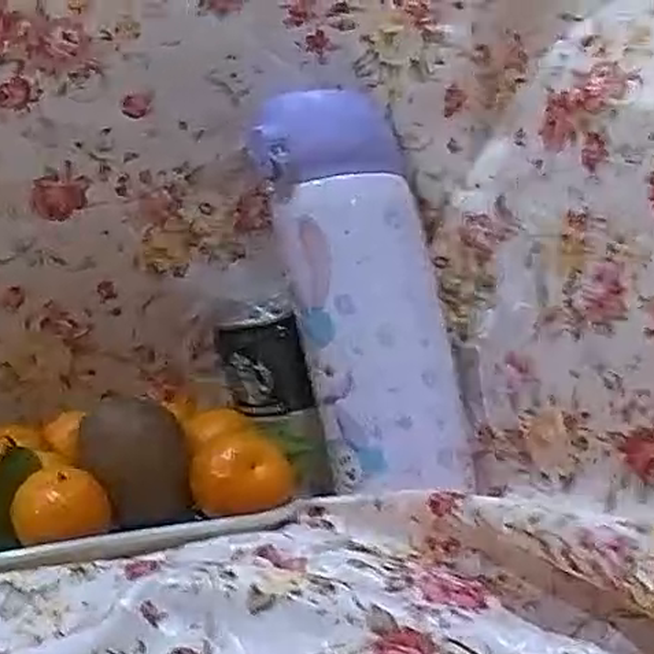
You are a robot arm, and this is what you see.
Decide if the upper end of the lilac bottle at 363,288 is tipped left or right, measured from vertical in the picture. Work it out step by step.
Ends: upper 307,87; lower 404,495
Result: left
